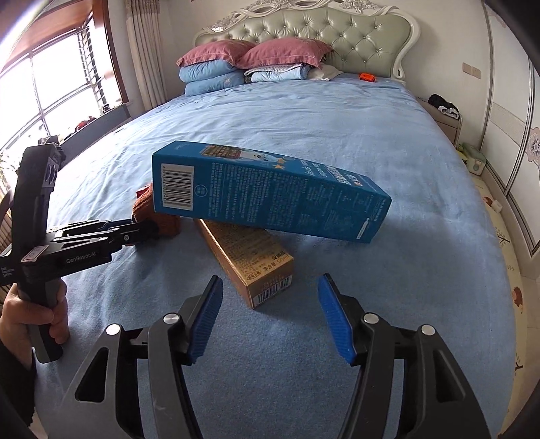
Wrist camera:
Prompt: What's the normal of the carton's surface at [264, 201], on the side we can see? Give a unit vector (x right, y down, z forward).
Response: (0.06, 0.50, -0.86)

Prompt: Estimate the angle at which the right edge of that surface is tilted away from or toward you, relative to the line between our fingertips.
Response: 3° away from me.

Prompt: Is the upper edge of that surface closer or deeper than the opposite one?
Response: Closer.

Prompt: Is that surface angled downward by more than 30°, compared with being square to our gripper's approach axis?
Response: No.

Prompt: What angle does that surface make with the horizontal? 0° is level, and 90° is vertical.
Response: 77°.

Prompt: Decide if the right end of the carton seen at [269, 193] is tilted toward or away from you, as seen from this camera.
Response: Away from me.

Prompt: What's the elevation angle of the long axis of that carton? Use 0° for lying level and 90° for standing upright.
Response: 21°.

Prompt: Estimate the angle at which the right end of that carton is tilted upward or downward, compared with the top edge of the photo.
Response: 11° downward.

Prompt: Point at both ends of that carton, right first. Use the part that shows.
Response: [387, 219] and [149, 174]

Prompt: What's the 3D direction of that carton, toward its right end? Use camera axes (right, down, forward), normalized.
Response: (0.97, 0.17, 0.16)

